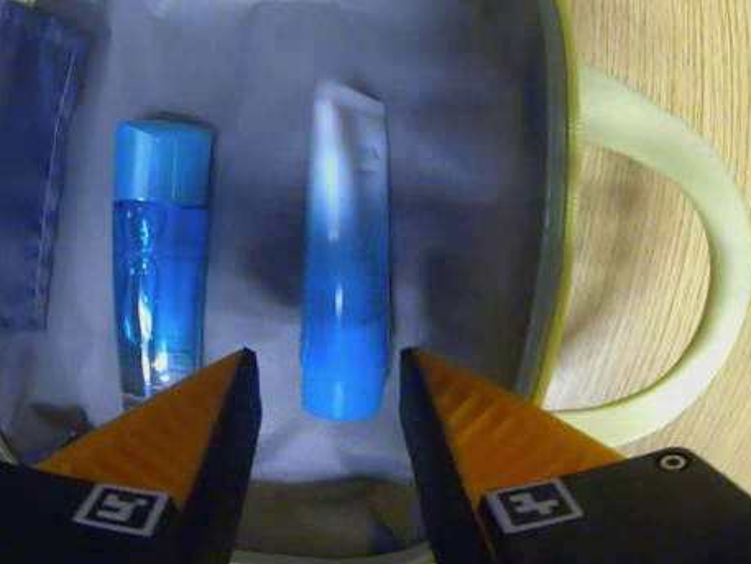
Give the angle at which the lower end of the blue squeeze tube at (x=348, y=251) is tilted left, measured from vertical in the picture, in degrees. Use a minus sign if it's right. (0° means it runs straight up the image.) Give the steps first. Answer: Ends: lower (x=347, y=421); upper (x=347, y=81)
Result: 0
